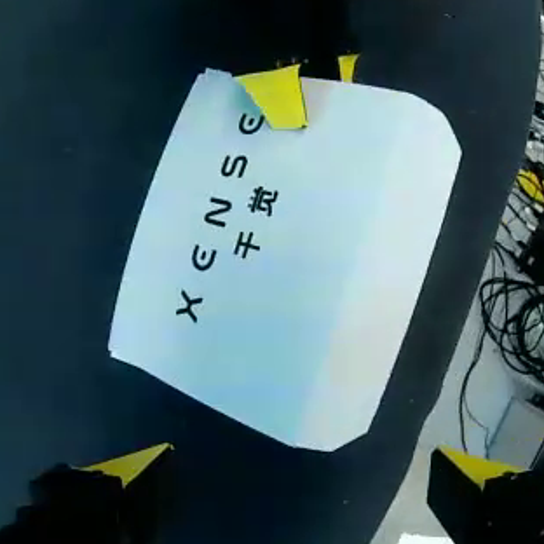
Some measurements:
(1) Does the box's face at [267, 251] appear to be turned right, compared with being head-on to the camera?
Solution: Nope.
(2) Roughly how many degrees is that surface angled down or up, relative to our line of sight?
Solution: Up by 9°.
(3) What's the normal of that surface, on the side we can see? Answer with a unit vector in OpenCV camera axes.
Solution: x=-0.43, y=-0.09, z=-0.90
